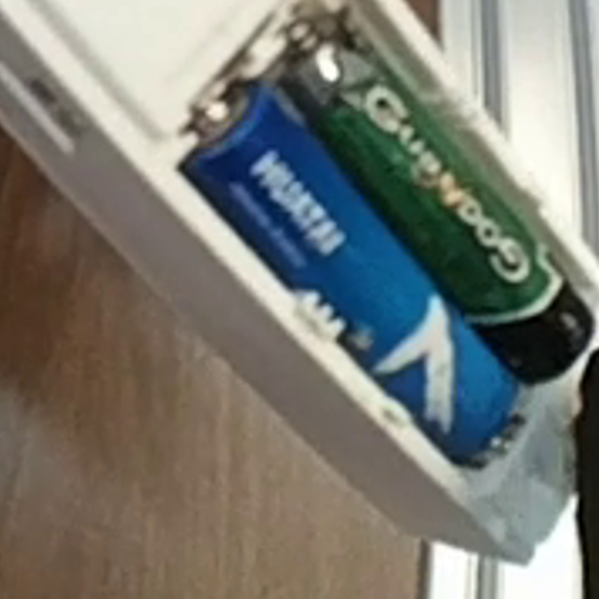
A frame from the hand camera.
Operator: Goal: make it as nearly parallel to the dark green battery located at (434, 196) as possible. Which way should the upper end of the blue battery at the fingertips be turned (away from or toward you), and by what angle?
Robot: Turn it 5° away from me
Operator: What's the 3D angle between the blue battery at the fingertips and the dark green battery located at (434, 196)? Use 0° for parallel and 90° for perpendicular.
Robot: 5°
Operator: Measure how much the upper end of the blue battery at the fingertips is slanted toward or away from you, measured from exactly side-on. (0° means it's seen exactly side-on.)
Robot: 33° toward me
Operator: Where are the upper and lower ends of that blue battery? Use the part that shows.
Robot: (213, 107) and (503, 441)
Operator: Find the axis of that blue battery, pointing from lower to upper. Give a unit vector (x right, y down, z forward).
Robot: (-0.57, -0.65, -0.51)
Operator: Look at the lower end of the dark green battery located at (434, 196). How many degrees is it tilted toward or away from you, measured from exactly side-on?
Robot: 27° away from me
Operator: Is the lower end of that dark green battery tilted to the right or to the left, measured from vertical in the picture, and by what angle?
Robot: 38° to the right
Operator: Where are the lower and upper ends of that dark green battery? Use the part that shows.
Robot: (568, 366) and (300, 26)
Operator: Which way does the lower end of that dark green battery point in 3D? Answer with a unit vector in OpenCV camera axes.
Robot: (0.59, 0.69, 0.43)
